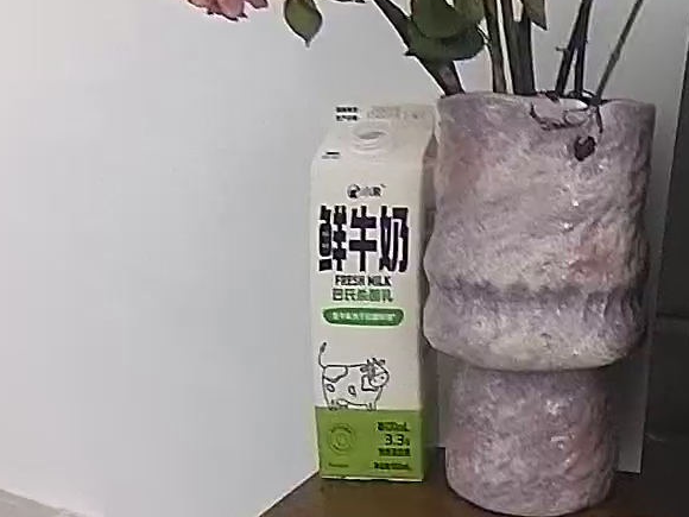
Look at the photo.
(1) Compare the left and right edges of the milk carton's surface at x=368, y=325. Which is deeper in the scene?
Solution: Left.
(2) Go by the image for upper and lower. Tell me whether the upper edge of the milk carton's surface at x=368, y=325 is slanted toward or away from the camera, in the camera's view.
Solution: Toward.
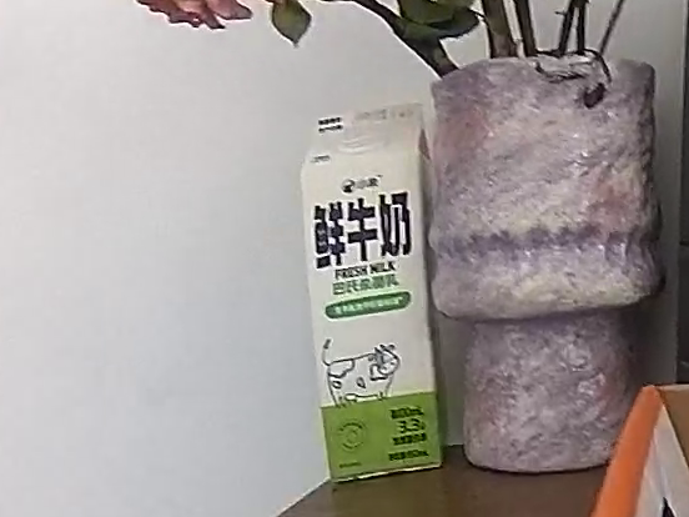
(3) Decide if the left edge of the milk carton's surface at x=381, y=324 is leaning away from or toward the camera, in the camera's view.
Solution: Away.
